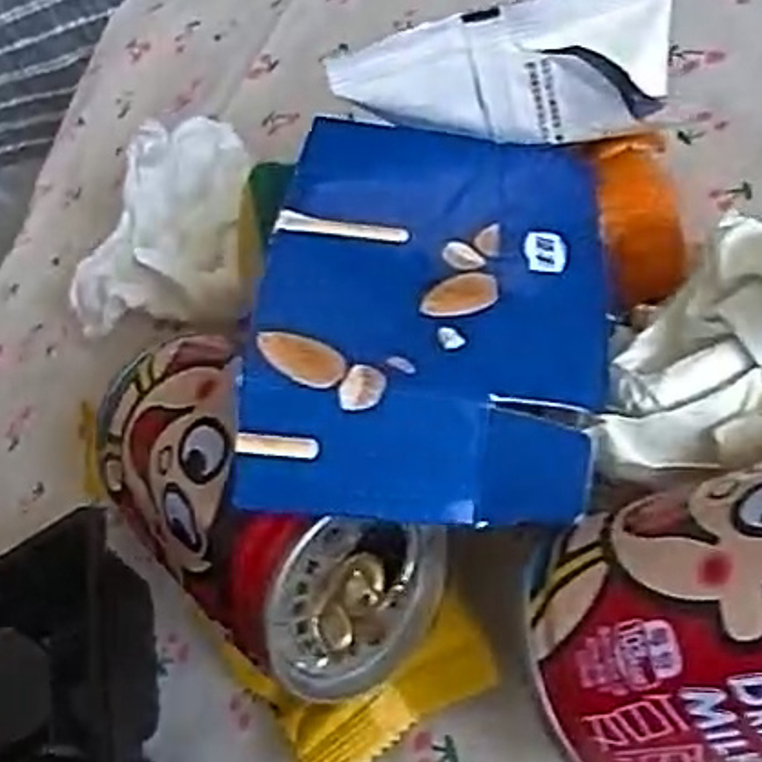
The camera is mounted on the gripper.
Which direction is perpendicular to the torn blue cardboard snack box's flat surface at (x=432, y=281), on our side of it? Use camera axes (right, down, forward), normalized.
x=0.08, y=-0.72, z=-0.69
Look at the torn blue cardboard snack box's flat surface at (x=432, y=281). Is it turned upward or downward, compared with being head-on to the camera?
upward
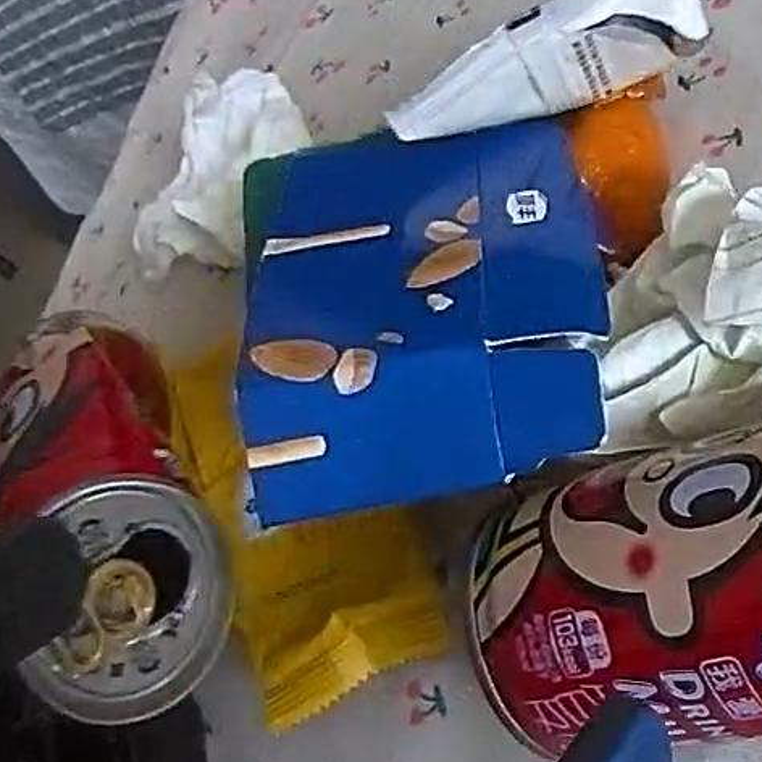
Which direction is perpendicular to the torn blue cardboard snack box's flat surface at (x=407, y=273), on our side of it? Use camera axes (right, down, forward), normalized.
x=-0.19, y=-0.75, z=-0.63
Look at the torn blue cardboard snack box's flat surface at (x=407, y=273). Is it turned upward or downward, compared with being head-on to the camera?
upward
